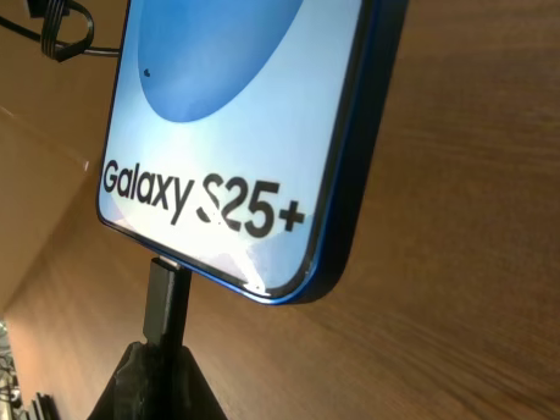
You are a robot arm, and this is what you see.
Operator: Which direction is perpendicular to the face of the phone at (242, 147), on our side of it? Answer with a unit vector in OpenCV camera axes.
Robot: [-0.59, -0.13, -0.80]
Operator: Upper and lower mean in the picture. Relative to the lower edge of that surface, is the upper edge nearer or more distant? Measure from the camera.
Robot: more distant
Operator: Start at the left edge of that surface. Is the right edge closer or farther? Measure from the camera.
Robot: closer
